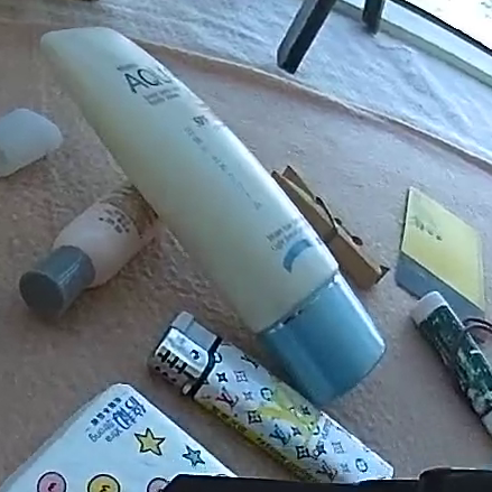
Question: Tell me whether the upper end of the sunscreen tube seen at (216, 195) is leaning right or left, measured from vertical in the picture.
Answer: left

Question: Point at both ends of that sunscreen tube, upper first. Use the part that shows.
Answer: (62, 21) and (354, 385)

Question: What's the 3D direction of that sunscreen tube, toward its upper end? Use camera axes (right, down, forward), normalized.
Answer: (-0.60, -0.80, 0.06)

